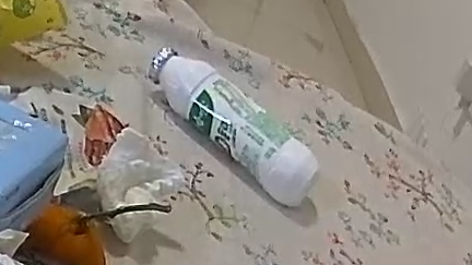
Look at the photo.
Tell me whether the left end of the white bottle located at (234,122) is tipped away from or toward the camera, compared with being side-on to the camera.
away
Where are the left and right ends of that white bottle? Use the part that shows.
(155,56) and (308,192)
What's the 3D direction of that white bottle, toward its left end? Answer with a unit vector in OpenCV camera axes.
(-0.75, -0.61, 0.24)
